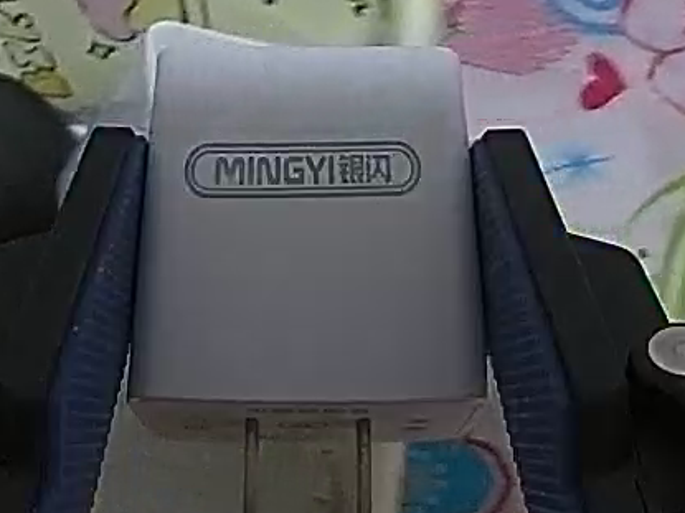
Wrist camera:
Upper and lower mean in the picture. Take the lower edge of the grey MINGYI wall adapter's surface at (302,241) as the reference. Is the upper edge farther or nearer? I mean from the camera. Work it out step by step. Normal (right, down, forward): [0.03, -0.31, -0.95]
Result: Farther.
